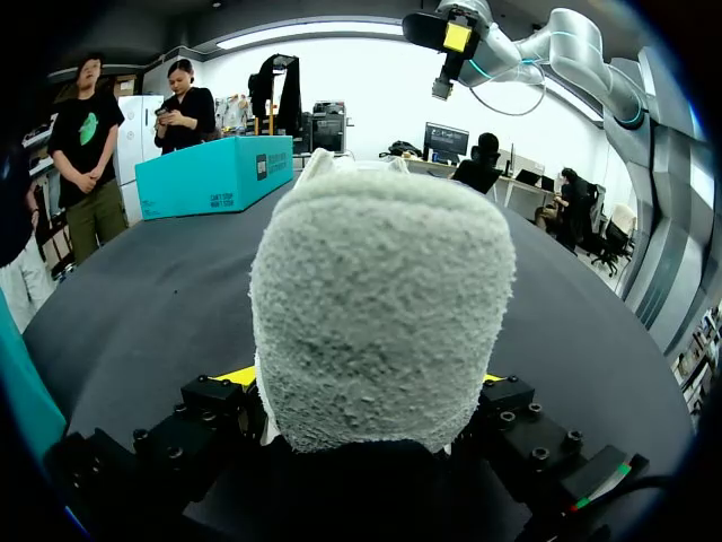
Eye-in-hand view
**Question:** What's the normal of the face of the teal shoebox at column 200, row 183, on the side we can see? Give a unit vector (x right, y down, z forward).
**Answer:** [-0.01, 0.52, -0.86]

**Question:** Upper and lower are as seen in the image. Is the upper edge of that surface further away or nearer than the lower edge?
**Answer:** nearer

